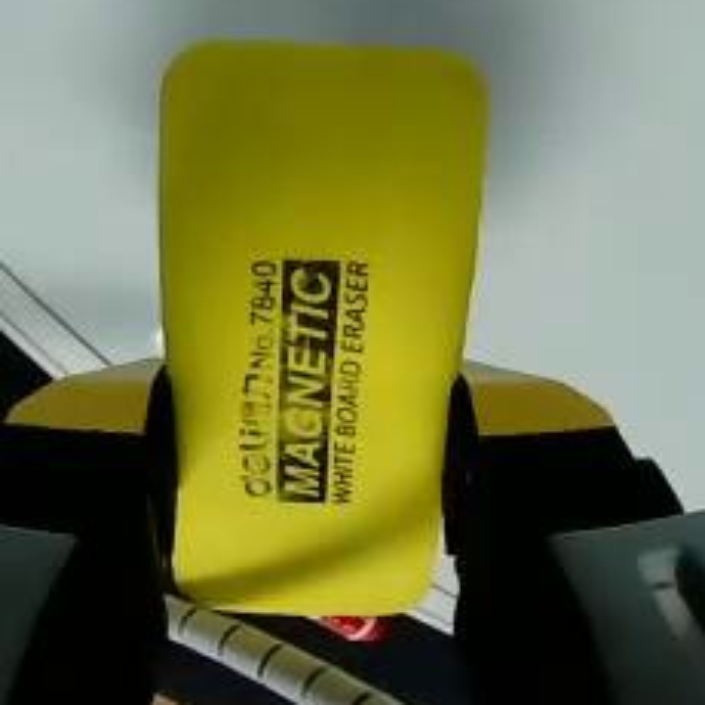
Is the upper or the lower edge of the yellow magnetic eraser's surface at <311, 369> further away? Lower
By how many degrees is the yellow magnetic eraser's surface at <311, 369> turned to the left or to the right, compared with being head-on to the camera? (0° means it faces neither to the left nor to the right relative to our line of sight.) 2° right
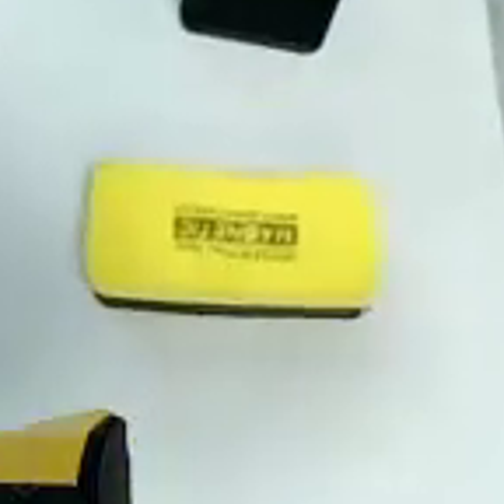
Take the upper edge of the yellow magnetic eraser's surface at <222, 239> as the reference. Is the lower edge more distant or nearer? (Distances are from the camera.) Nearer
